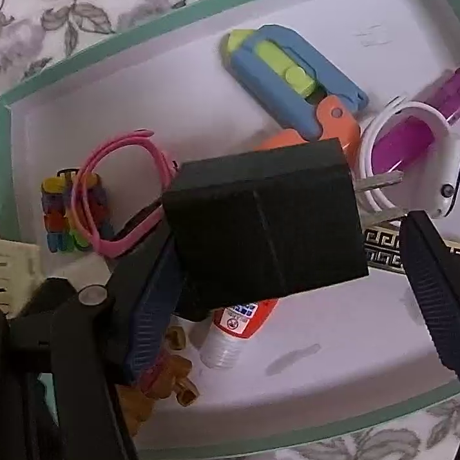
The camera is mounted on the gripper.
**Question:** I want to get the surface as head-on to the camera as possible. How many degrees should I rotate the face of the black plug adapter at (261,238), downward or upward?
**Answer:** turn it up by 20°

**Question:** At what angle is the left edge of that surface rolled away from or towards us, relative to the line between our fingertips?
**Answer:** towards by 3°

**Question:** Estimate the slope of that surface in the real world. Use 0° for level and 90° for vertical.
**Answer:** 23°

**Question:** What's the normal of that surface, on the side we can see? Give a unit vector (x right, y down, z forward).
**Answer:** [-0.10, 0.33, -0.94]

